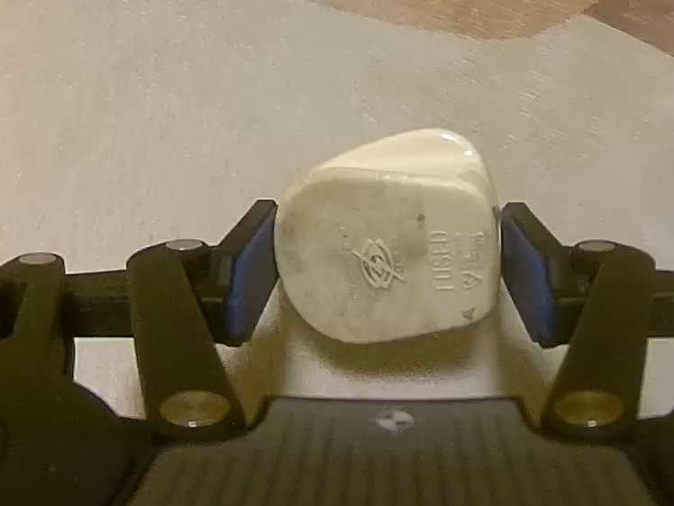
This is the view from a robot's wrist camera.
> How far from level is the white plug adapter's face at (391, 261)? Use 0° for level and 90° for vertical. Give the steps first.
Normal (right, down, forward): (-0.22, 0.40, -0.89)
Up: (0.06, -0.42, -0.91)
Result: 51 degrees.
